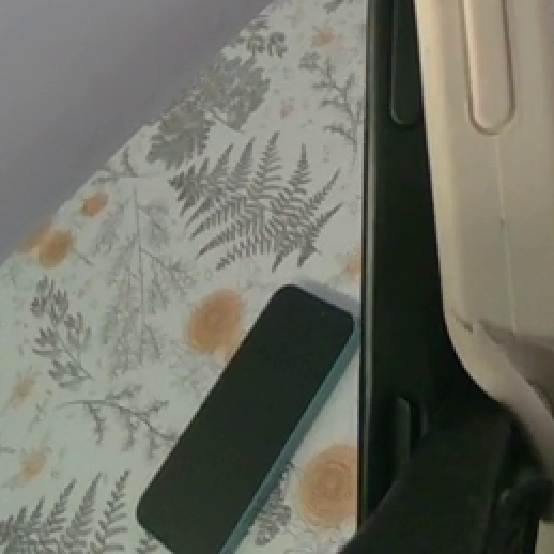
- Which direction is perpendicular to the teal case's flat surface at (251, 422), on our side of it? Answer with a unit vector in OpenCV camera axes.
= [-0.56, -0.43, -0.71]
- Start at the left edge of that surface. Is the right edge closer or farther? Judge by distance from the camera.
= Closer
